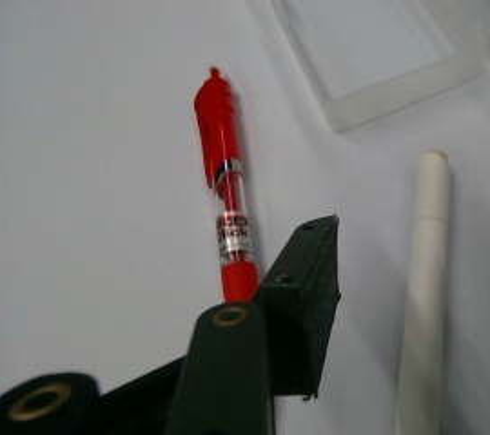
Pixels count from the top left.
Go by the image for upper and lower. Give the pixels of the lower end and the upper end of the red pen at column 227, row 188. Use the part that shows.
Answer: column 245, row 300 and column 209, row 67
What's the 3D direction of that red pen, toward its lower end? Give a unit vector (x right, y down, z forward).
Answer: [0.14, 0.87, -0.47]
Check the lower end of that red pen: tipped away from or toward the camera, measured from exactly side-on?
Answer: Toward
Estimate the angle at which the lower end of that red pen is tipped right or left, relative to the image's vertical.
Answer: 9° right
